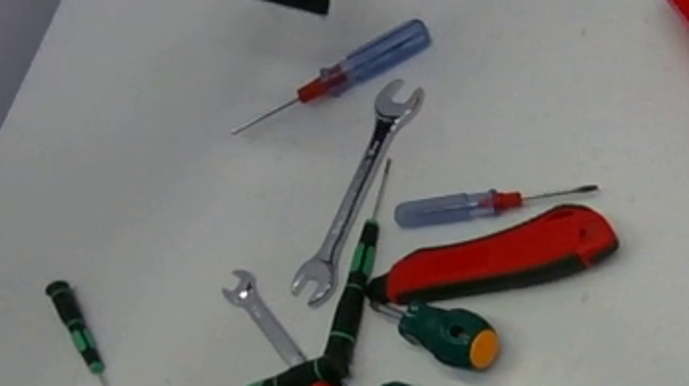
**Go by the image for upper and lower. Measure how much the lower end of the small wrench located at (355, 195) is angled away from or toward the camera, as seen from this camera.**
20° toward.

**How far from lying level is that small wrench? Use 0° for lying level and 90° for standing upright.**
0°.

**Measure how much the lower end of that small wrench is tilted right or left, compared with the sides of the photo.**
25° left.

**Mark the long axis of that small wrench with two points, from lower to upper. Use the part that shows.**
(306, 302) and (407, 80)

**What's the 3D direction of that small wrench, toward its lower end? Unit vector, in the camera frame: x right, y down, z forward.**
(-0.41, 0.85, -0.33)

